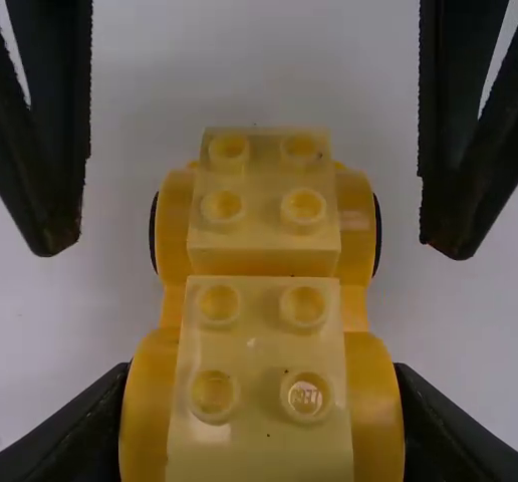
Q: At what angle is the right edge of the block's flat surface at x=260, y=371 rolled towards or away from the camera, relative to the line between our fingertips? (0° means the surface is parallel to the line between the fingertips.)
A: 1 degree towards the camera
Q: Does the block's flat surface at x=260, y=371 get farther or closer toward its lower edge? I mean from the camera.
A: Closer
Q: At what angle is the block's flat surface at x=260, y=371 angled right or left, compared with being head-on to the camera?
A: 1 degree left
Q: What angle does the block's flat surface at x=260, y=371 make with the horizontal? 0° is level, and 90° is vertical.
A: 1 degree
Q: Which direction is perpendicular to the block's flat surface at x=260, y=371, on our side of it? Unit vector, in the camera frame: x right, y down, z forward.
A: x=-0.02, y=-0.47, z=-0.88
